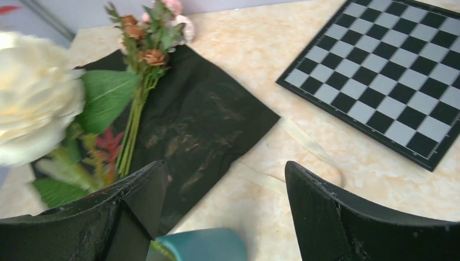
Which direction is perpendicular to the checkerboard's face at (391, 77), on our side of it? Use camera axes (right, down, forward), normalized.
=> x=-0.27, y=-0.38, z=-0.88
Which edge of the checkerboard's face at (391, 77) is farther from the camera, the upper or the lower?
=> The upper edge.
